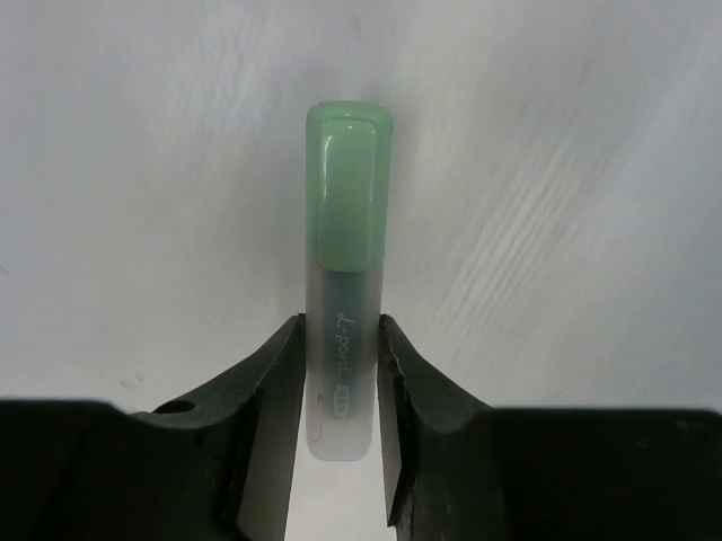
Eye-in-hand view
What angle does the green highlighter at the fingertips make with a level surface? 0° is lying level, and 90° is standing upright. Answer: 3°
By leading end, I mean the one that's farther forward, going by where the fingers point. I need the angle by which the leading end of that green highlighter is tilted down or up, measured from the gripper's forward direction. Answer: 59° up
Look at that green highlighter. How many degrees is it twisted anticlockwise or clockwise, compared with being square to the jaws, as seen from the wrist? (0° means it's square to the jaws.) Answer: 2° clockwise
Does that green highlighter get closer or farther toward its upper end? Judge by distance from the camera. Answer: closer
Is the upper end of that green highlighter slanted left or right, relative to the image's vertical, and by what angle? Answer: 1° right
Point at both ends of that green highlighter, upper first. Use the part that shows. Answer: column 346, row 101 and column 338, row 459
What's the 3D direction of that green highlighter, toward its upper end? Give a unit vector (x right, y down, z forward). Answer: [0.04, -0.94, -0.33]
